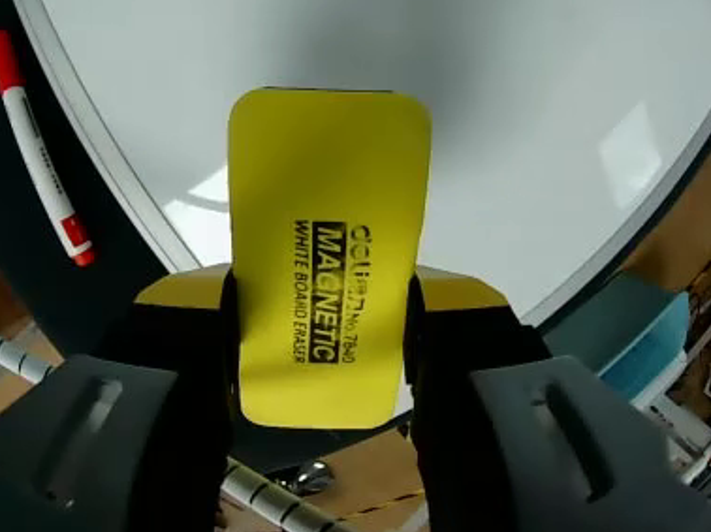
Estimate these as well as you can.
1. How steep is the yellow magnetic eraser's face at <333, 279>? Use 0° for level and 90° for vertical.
4°
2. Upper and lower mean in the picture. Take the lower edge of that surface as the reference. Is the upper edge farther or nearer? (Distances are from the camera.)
nearer
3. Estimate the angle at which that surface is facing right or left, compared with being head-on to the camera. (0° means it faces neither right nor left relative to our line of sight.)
2° right
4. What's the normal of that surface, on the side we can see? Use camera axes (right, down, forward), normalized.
[0.09, 0.40, -0.91]
